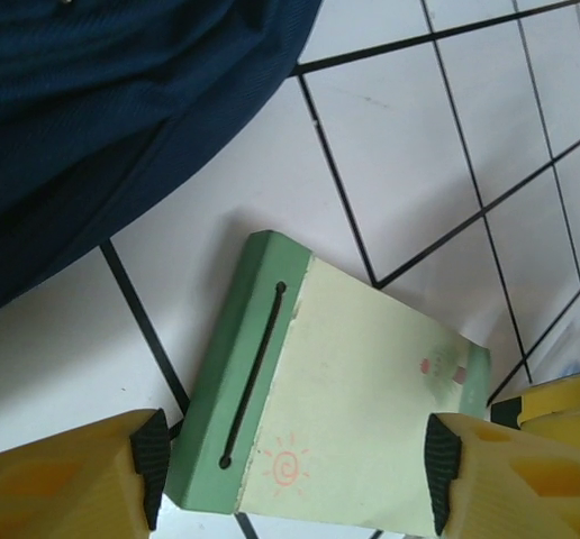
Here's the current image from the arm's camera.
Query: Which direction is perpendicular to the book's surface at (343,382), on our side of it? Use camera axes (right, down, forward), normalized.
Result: (0.58, -0.04, -0.82)
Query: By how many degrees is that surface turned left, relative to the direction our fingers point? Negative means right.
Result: -39
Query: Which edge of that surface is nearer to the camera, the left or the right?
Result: Left.
